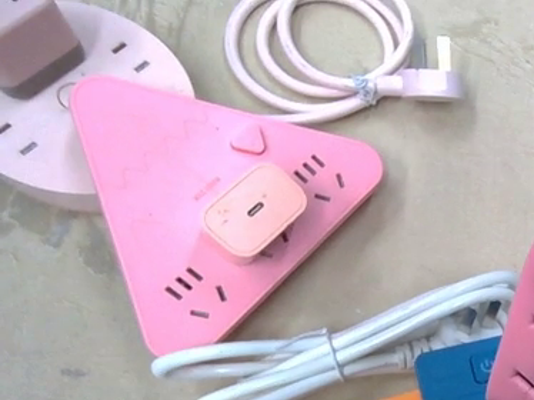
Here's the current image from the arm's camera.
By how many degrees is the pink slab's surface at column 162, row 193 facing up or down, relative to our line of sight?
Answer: up by 13 degrees
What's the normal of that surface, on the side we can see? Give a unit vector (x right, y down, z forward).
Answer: [0.05, -0.22, -0.97]
